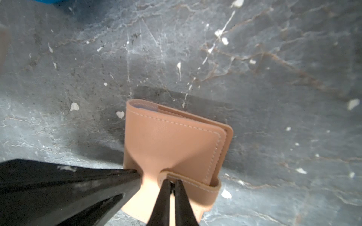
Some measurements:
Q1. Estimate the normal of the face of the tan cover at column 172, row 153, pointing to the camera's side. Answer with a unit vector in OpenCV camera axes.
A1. x=-0.22, y=0.28, z=-0.94

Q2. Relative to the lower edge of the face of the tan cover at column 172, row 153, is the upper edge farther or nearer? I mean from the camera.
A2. Nearer.

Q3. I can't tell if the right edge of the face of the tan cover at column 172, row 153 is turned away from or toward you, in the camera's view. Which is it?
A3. Toward me.

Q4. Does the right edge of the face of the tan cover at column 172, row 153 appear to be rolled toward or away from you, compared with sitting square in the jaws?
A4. Toward me.

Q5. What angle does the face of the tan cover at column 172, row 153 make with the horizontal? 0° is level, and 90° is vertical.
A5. 2 degrees.

